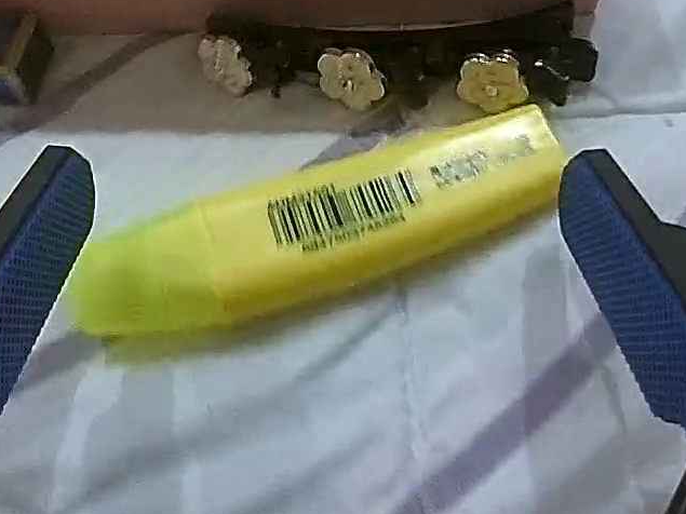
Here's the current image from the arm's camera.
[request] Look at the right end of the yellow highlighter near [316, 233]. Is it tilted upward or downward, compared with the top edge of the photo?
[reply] upward
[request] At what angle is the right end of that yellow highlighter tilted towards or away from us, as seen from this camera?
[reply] 2 degrees away from us
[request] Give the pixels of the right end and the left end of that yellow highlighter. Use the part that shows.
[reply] [558, 140] and [68, 302]
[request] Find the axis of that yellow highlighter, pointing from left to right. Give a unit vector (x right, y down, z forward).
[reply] (0.94, -0.33, 0.06)
